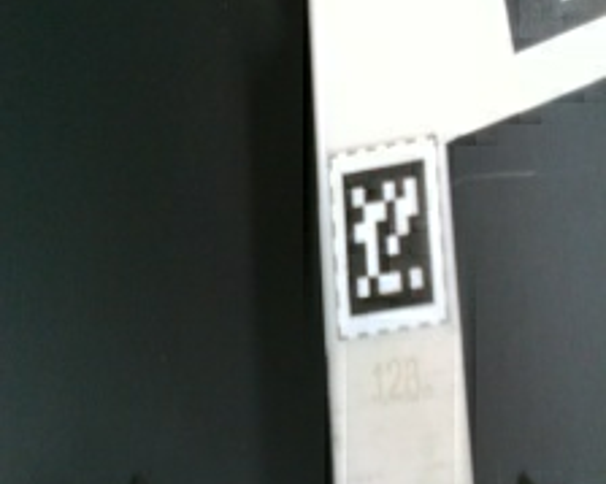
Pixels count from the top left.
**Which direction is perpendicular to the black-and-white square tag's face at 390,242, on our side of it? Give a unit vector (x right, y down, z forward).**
[-0.05, -0.22, -0.97]

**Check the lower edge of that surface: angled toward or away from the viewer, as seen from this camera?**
toward

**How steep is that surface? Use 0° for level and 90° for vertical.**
1°

